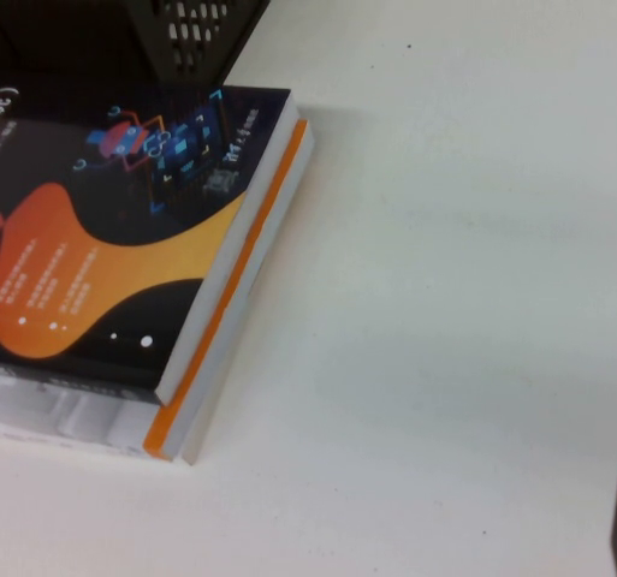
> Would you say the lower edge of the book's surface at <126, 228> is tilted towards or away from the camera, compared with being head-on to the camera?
towards
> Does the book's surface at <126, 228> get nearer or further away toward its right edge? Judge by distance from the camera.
nearer
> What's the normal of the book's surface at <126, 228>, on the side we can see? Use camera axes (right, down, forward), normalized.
x=-0.17, y=-0.56, z=-0.81
